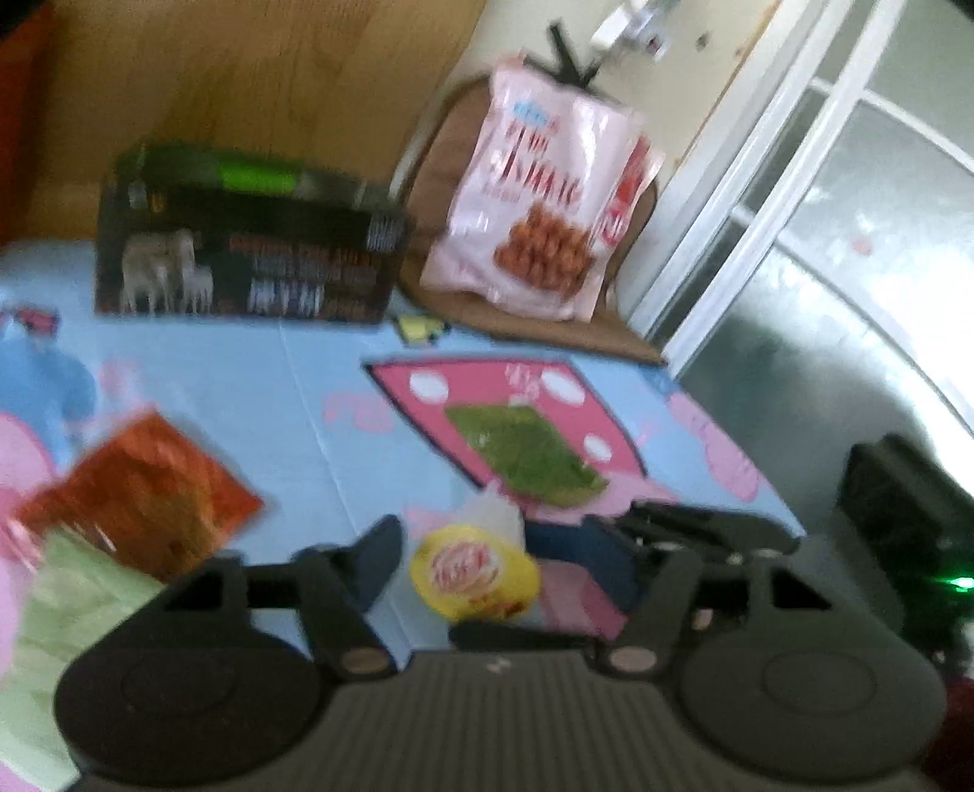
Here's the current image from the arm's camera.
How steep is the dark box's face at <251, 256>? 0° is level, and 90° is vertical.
85 deg
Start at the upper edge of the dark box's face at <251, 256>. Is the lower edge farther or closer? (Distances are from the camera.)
farther
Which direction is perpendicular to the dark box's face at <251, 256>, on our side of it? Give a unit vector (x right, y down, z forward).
[0.51, 0.59, -0.62]
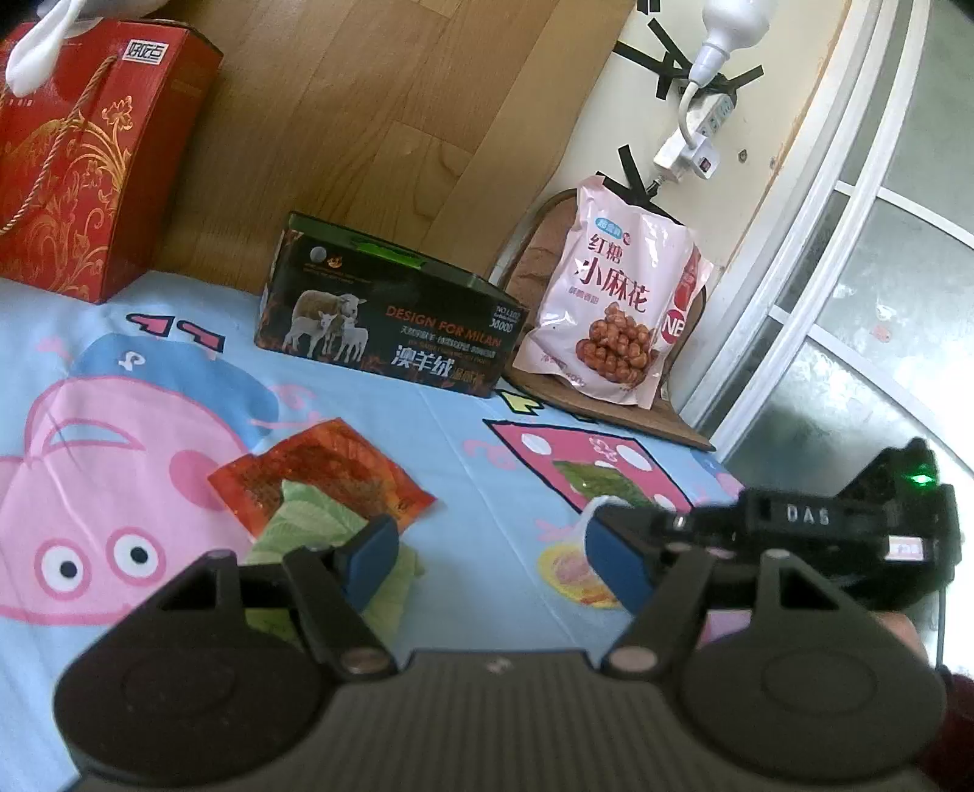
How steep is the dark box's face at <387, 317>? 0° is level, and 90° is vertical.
87 deg
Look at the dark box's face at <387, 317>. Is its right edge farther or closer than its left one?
farther
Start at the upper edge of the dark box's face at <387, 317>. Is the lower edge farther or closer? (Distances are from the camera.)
farther
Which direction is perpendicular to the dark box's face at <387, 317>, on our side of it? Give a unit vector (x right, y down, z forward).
[0.41, 0.48, -0.78]
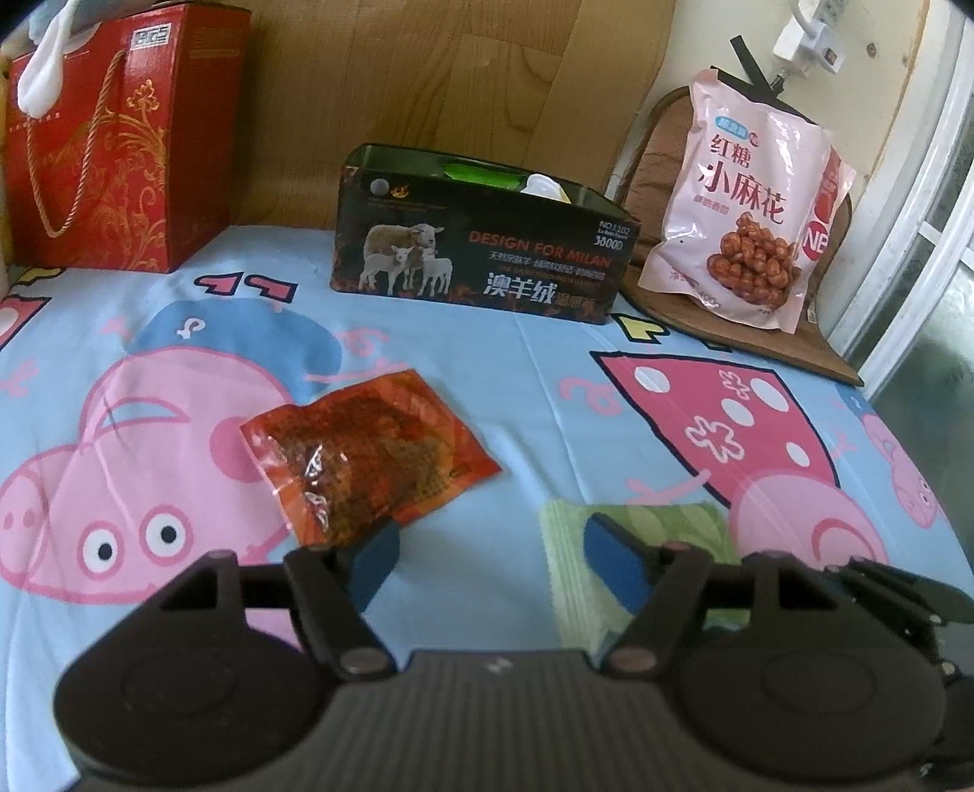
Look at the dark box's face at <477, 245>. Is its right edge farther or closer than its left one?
farther
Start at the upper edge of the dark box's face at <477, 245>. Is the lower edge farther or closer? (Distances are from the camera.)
farther
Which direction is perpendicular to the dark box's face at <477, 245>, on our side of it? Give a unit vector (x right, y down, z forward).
[0.16, 0.61, -0.77]
